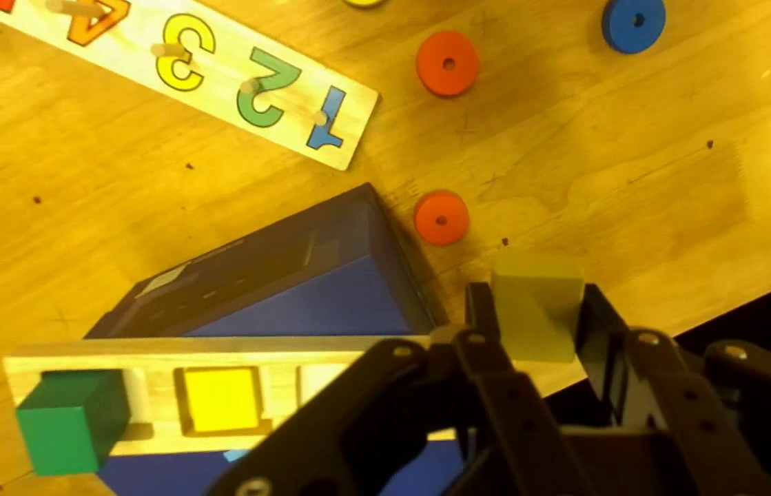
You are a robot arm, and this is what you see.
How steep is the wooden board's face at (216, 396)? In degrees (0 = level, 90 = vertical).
1°.
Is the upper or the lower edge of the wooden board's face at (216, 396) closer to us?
Upper.
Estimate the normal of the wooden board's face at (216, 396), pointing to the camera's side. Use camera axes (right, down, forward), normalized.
(0.06, 0.40, -0.91)
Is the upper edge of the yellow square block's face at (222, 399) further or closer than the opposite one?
Closer.
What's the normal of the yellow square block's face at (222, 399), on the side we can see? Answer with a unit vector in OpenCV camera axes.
(0.03, 0.40, -0.92)
